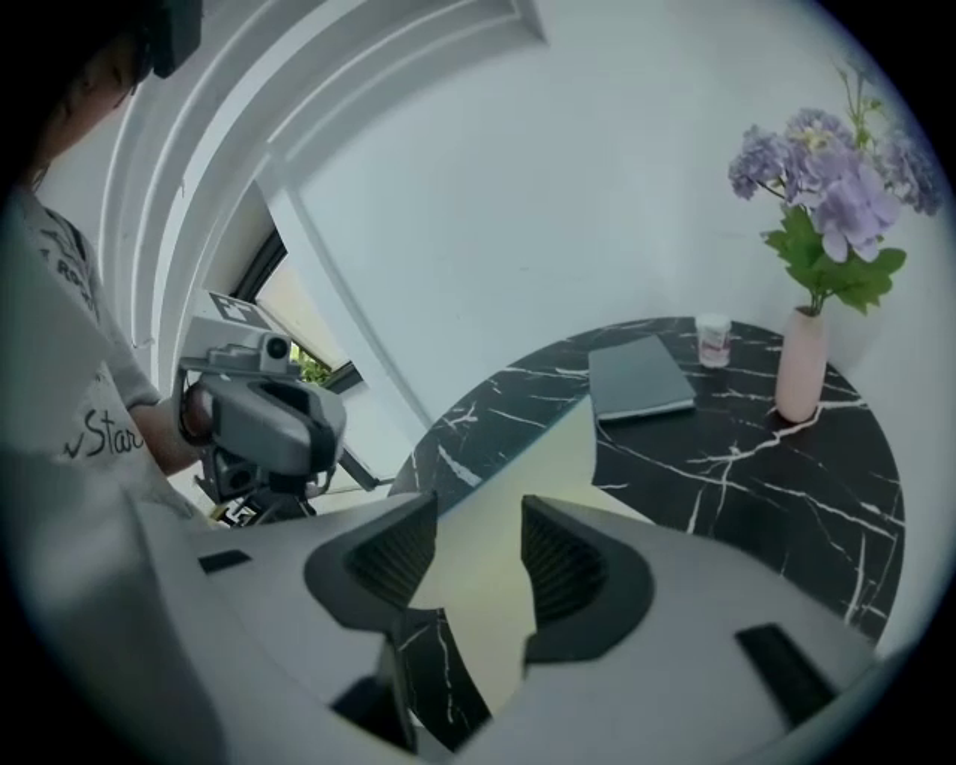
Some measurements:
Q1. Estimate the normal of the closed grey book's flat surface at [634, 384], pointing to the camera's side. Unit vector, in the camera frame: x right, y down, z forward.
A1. (-0.45, -0.81, -0.37)

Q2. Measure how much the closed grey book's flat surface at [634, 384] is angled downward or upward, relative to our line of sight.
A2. 55° upward.

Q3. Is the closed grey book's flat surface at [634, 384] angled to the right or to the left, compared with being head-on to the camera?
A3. To the left.

